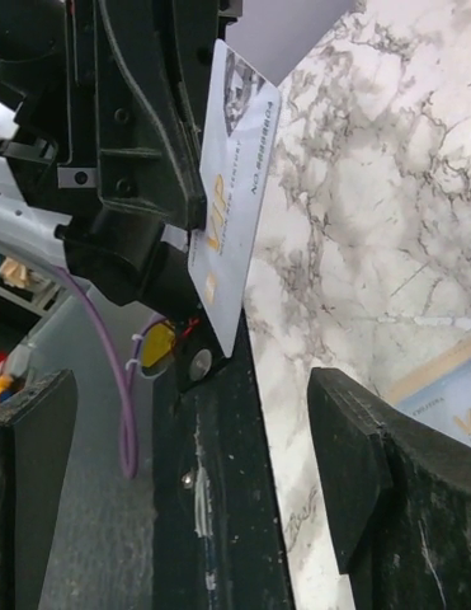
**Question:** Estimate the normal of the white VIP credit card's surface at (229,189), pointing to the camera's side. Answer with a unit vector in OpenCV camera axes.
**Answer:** [-0.94, 0.06, -0.34]

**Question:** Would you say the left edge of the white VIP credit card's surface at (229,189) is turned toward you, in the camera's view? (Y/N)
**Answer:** N

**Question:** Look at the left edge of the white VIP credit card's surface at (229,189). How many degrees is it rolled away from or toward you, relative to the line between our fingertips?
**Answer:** away by 72 deg

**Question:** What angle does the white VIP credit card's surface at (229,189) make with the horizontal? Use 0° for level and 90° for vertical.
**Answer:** 34 deg

